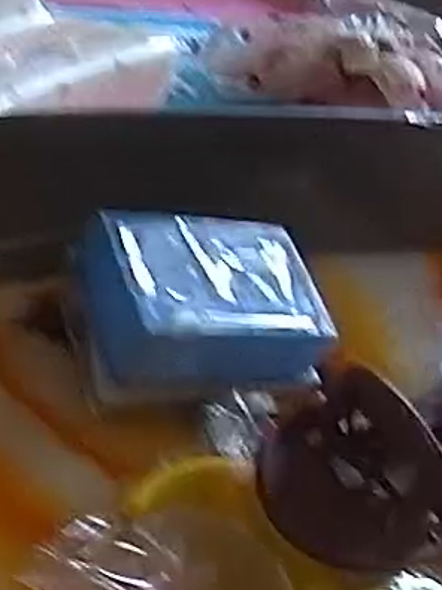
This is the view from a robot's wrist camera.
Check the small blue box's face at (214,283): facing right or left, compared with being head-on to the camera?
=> Right.
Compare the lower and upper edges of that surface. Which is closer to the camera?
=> The lower edge.
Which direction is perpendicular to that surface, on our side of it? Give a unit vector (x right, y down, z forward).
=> [0.44, -0.62, -0.65]
